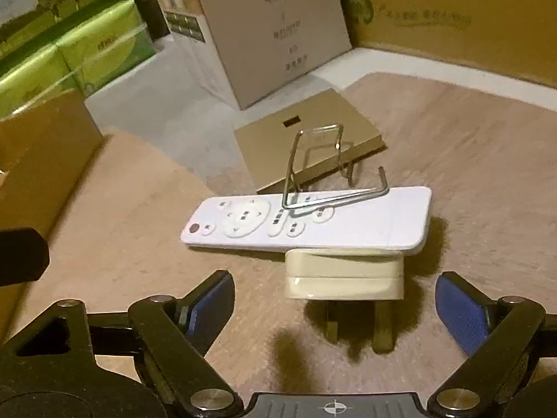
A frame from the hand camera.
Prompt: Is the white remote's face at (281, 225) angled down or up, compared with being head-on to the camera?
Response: Up

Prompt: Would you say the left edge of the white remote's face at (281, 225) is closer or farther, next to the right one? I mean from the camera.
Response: Farther

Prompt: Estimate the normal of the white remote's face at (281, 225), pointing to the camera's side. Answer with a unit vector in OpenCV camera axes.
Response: x=-0.45, y=-0.65, z=-0.61

